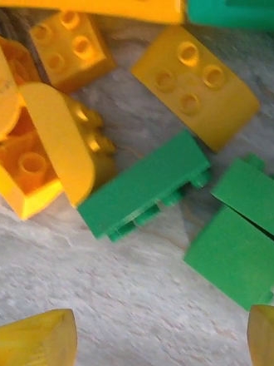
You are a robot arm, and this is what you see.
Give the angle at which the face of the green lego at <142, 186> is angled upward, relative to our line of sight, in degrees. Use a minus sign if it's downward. -2
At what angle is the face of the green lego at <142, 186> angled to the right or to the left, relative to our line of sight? Left by 14°.
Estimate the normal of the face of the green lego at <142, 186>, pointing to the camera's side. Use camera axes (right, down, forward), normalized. x=-0.27, y=0.02, z=-0.96
